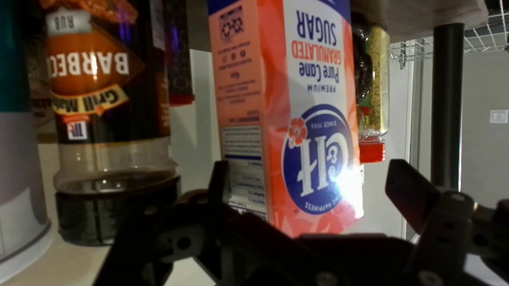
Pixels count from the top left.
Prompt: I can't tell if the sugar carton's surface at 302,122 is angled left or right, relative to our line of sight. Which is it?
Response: Right

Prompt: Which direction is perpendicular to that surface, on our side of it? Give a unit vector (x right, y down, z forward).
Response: x=0.67, y=0.00, z=-0.74

